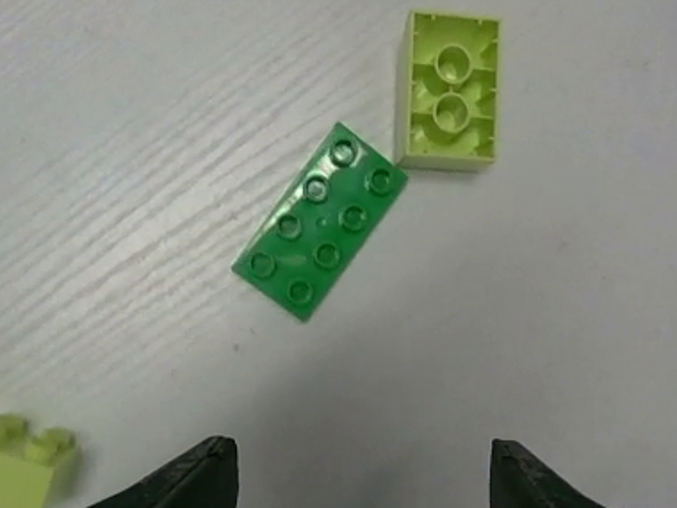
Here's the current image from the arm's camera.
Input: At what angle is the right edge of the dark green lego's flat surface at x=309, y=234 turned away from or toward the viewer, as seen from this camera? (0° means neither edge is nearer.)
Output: 8° away
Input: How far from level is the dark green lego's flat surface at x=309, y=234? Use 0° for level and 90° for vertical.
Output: 6°
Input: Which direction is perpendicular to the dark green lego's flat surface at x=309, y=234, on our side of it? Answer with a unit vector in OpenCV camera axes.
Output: (0.17, 0.03, -0.98)
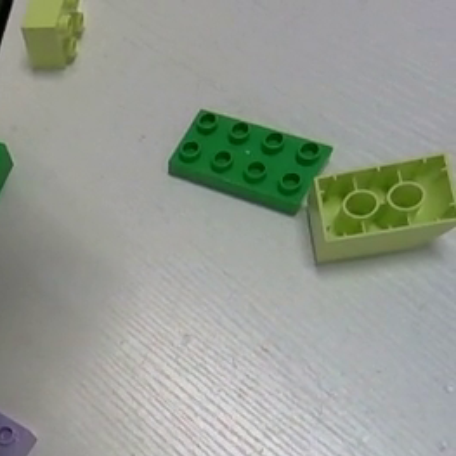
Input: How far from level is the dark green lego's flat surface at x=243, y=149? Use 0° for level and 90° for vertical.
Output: 2°
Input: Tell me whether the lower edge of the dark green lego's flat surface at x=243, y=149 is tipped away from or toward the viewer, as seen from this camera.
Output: Toward
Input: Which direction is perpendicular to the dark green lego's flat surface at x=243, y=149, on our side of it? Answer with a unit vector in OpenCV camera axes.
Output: (-0.01, -0.46, -0.89)
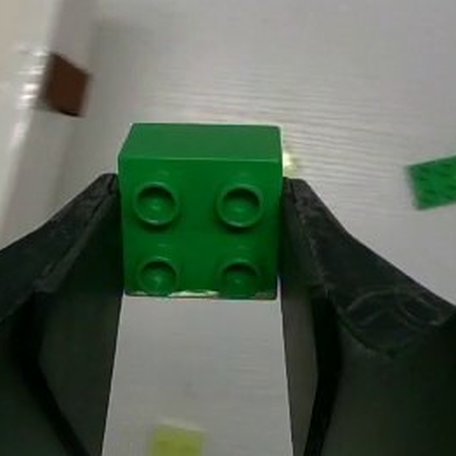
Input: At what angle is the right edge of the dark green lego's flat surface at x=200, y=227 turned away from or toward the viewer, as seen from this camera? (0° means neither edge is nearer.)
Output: 3° toward
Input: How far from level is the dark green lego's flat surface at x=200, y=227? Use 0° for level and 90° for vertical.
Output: 31°
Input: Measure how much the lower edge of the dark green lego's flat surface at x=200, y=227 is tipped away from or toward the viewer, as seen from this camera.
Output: 28° away
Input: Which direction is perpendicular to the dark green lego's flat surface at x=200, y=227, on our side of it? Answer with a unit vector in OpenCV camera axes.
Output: (0.00, 0.47, -0.88)
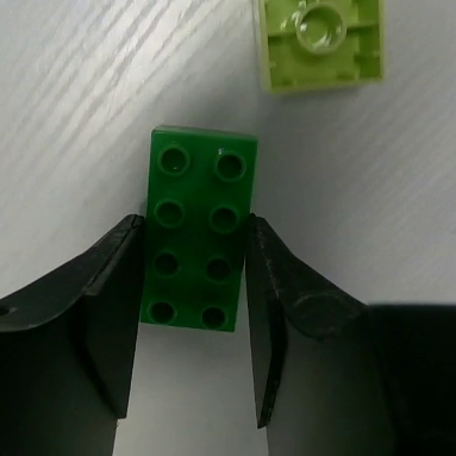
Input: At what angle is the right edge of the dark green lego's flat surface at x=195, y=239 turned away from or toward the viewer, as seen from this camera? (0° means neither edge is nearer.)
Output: 4° toward
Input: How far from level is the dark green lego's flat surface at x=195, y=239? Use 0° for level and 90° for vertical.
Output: 2°
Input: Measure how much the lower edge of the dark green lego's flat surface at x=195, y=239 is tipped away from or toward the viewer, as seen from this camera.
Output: 20° away
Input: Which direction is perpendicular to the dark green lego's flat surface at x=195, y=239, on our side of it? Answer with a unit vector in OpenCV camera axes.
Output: (0.00, 0.32, -0.95)
